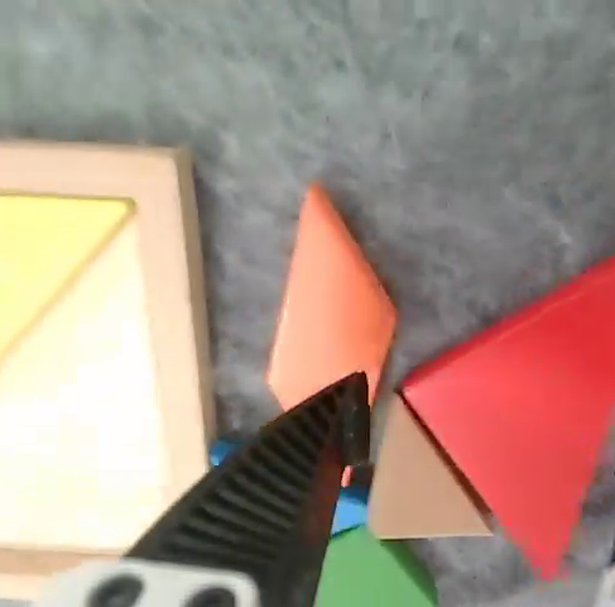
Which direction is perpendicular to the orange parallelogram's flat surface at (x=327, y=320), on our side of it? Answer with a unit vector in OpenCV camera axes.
(-0.23, 0.35, -0.91)
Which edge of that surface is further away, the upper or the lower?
lower
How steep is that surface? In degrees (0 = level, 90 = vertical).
4 degrees
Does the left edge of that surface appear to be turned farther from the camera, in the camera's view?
yes
